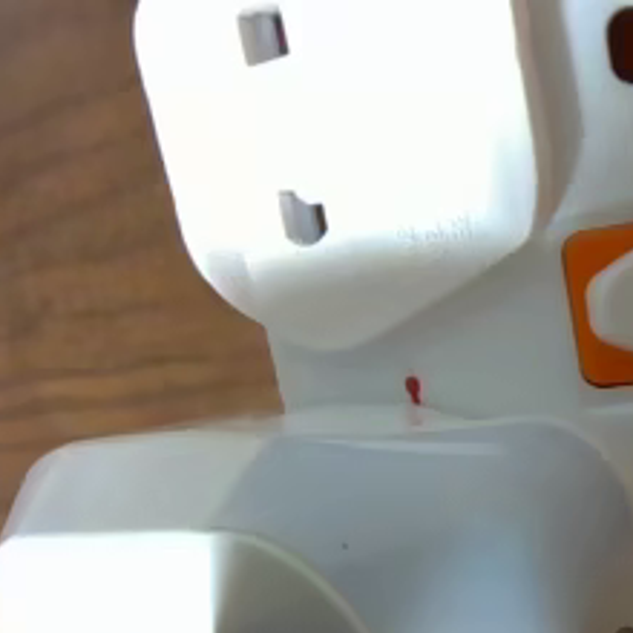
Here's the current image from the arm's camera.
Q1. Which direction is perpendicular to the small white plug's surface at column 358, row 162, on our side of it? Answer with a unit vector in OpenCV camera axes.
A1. [-0.68, 0.14, -0.72]

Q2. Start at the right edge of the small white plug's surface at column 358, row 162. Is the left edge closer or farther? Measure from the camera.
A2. Farther.

